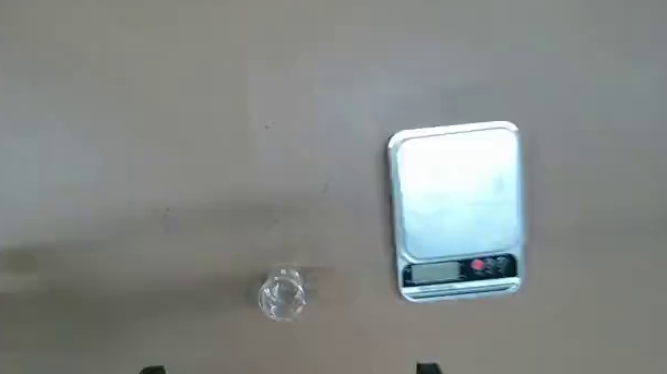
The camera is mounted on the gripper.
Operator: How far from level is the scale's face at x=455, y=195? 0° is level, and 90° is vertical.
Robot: 3 deg.
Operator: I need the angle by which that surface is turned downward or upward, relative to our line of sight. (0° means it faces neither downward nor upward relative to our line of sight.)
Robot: Downward by 9 deg.
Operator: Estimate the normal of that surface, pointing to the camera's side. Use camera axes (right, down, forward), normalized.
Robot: x=0.00, y=0.12, z=-0.99
